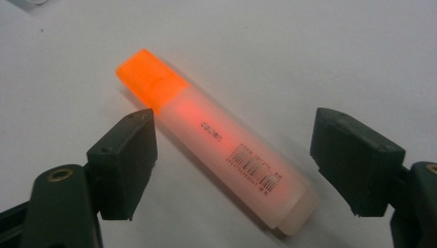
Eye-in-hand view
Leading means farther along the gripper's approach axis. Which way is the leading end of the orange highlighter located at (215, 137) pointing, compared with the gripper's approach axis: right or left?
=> Left.
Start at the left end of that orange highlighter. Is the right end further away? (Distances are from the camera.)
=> No.
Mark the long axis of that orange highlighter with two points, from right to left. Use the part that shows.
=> (307, 219) and (126, 58)
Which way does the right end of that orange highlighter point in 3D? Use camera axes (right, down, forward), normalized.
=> (0.72, 0.61, -0.33)
